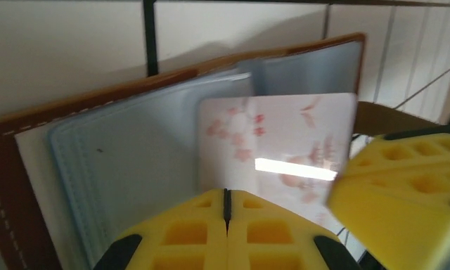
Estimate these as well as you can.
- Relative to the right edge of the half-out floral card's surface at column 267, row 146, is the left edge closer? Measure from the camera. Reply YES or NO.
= YES
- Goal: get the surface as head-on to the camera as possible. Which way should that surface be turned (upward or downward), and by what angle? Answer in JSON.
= {"turn": "up", "degrees": 29}
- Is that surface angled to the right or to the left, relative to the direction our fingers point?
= Right
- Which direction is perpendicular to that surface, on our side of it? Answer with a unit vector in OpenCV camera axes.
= (0.22, 0.43, -0.88)
